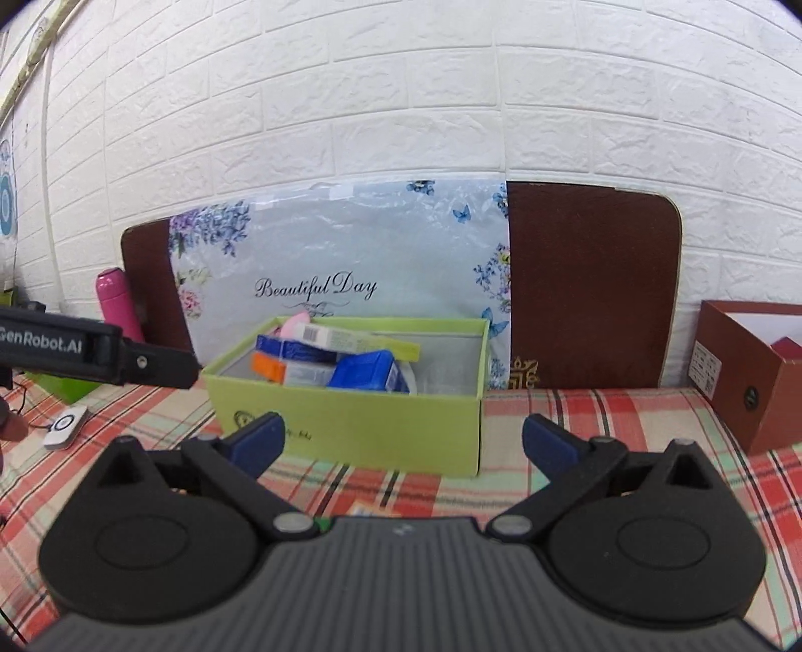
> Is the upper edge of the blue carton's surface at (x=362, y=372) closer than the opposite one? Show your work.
Normal (right, down, forward): x=-0.36, y=-0.75, z=-0.55
Result: No
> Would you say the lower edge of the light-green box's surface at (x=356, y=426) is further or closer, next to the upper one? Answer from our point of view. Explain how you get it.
Normal (right, down, forward): x=-0.24, y=0.43, z=-0.87
Result: Further
